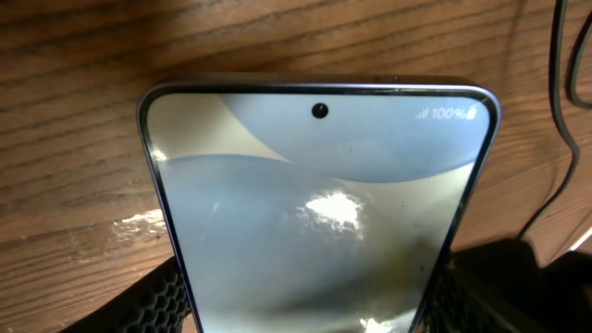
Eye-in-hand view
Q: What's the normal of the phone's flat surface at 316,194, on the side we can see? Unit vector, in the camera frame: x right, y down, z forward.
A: x=0.00, y=0.48, z=-0.87
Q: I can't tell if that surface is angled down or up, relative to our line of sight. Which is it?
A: down
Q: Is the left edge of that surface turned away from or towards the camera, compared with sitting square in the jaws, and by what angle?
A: 0°
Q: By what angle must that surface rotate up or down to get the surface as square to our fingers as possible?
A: turn it 3° up
